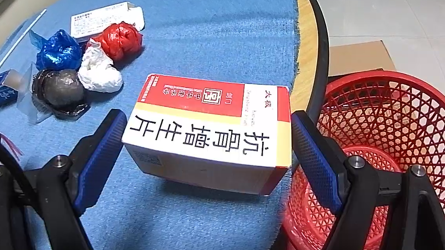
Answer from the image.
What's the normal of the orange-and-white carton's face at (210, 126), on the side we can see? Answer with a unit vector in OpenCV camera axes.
[-0.02, -0.47, -0.88]
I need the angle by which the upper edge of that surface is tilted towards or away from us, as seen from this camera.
away by 28 degrees
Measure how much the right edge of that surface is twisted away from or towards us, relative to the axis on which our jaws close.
towards by 5 degrees
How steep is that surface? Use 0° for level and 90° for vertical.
12 degrees
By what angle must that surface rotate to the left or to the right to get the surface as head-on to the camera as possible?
turn it right by 4 degrees
